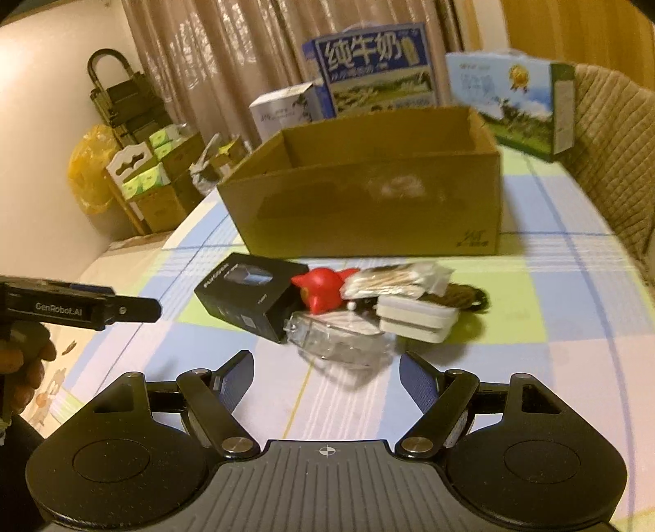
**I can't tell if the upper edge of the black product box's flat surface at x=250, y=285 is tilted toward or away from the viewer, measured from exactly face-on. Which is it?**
Away from the viewer

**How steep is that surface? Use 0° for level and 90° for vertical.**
0 deg

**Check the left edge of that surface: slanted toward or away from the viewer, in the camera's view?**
Away from the viewer

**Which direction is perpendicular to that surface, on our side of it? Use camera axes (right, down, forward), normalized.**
[-0.26, -0.75, -0.61]

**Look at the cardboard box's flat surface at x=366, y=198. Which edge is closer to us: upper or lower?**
The upper edge

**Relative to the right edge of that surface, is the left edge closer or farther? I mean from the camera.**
Farther

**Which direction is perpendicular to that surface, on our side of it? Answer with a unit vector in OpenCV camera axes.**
[-0.26, 0.68, -0.69]

